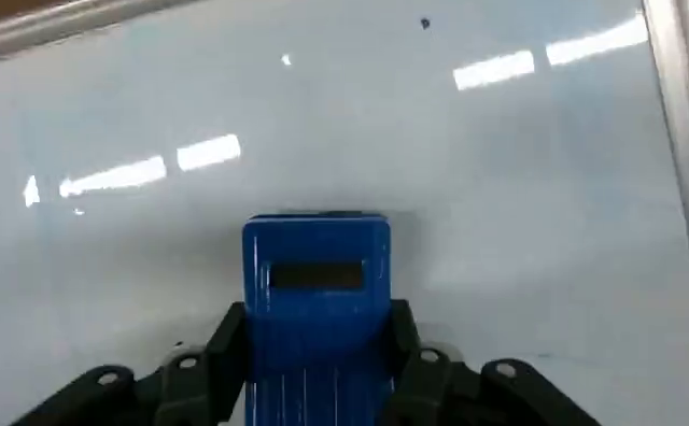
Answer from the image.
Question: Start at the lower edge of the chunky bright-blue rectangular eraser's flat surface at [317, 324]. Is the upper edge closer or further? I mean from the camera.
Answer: closer

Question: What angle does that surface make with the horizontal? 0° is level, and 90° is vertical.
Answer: 10°

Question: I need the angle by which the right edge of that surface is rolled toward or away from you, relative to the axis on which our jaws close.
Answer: away by 1°

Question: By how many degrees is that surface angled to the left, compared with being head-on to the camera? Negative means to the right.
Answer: 4

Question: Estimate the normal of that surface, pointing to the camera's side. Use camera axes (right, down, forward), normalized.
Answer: x=0.00, y=0.07, z=-1.00

